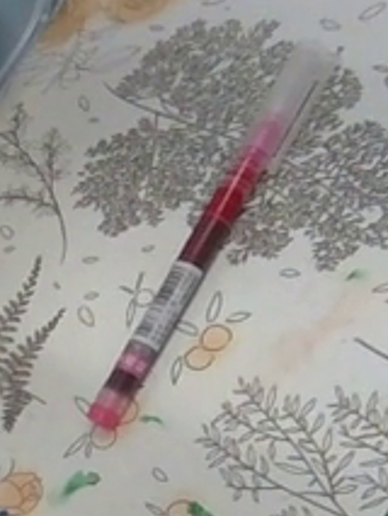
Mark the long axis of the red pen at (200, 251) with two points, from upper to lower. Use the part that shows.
(319, 50) and (97, 426)
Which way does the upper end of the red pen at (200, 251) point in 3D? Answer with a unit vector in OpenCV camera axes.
[0.44, -0.82, 0.36]
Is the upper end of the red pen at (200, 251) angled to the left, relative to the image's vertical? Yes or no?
No
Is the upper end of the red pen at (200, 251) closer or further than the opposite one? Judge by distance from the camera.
Further
